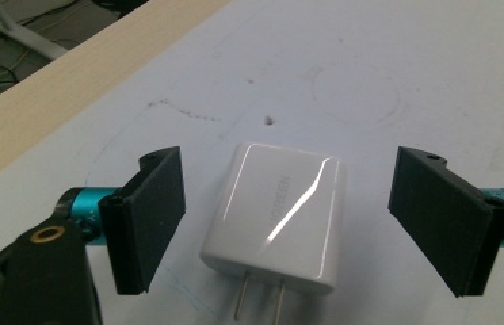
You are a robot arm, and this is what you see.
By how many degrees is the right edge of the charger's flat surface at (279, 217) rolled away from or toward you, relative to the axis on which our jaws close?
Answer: 1 degree toward me
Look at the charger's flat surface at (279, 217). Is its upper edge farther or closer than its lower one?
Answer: farther
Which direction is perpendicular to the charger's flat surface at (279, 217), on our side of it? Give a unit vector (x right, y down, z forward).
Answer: [-0.04, -0.54, -0.84]
